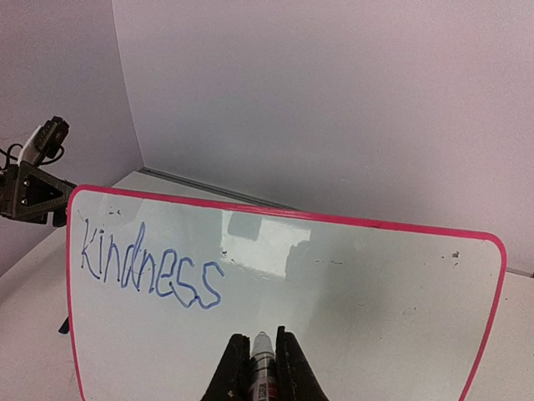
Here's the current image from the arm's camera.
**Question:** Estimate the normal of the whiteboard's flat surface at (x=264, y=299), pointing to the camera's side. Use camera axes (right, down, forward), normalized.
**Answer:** x=-0.16, y=0.00, z=-0.99

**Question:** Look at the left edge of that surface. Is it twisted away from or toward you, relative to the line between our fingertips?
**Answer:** away

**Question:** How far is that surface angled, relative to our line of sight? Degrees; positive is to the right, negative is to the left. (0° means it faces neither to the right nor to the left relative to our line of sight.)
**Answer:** -11

